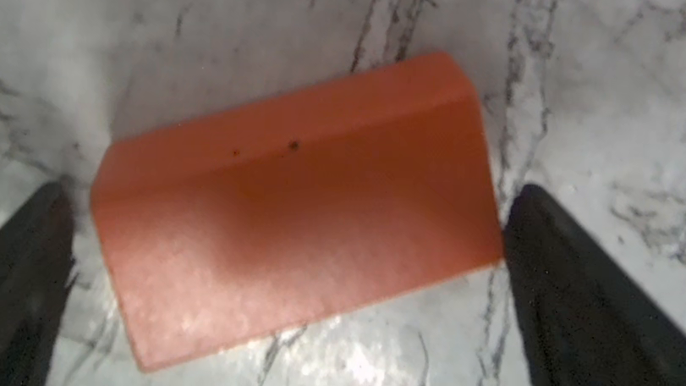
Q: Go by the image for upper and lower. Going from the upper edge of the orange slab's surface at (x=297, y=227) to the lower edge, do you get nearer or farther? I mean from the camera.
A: farther
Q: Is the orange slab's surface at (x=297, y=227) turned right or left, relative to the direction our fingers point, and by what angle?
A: right by 5 degrees
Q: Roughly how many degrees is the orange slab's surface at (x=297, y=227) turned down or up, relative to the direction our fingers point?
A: up by 16 degrees
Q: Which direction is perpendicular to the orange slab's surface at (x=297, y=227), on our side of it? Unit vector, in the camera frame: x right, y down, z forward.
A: (0.18, 0.59, -0.79)
